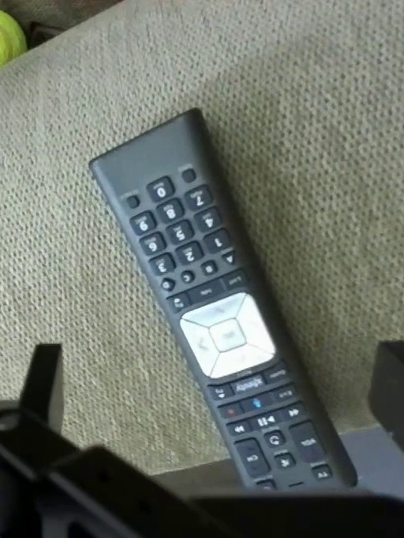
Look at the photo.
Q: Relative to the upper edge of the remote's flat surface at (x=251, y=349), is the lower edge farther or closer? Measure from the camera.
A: Farther
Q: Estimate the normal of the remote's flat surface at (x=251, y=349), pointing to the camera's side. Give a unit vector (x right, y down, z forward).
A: x=-0.02, y=0.25, z=-0.97
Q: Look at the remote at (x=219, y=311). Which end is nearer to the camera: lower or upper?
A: The upper end
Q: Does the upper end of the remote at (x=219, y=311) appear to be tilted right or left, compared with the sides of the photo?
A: Left
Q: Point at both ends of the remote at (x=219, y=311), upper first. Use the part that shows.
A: (x=139, y=135) and (x=306, y=502)
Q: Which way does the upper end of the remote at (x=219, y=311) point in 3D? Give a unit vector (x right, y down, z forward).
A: x=-0.40, y=-0.89, z=-0.23
